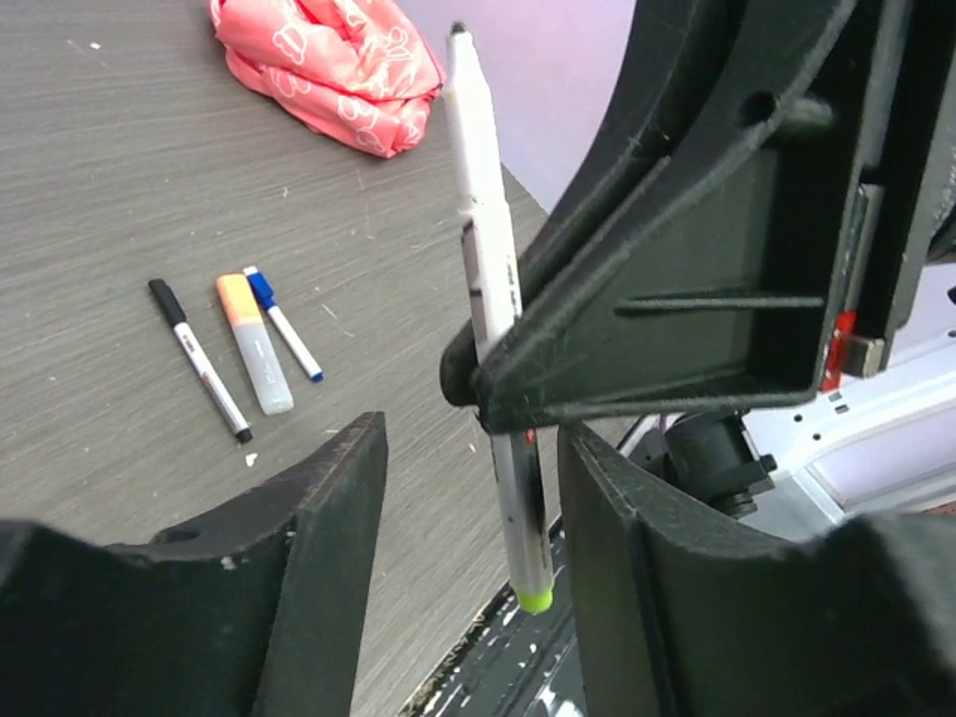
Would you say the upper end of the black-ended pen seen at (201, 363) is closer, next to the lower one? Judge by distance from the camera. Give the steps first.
Ends: upper (153, 279); lower (247, 441)
Axis, lower to upper (right, down, forward): [-0.57, -0.80, 0.19]
Result: No.
